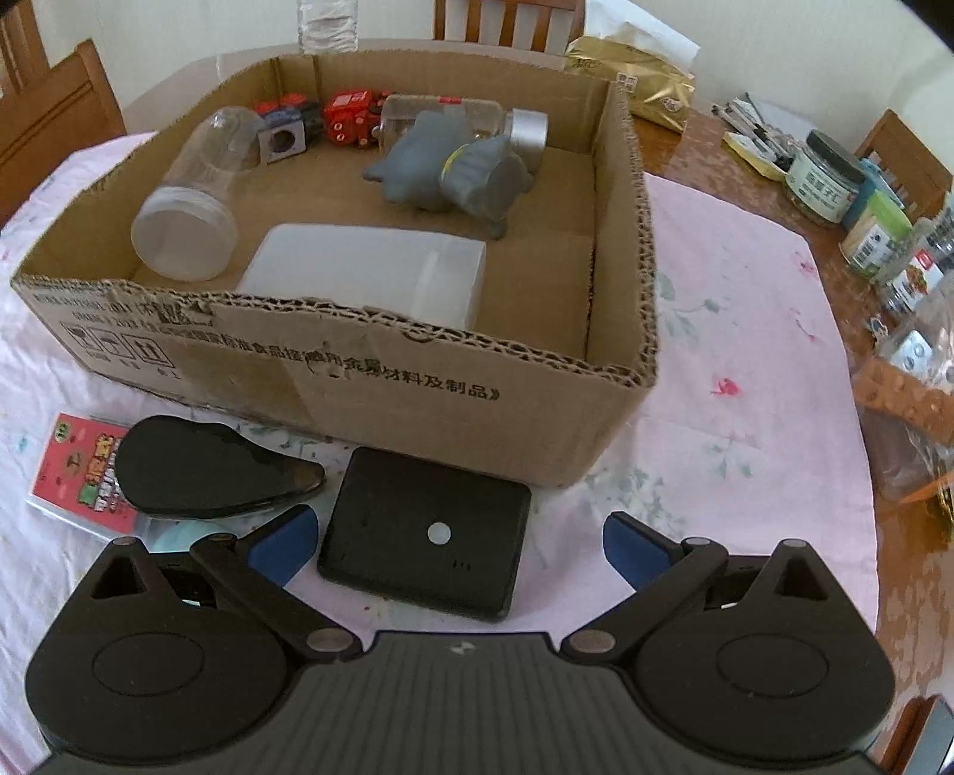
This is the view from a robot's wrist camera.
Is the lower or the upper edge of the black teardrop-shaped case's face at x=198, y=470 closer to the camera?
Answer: lower
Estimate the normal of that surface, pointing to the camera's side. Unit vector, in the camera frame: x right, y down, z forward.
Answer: [0.27, -0.47, -0.84]
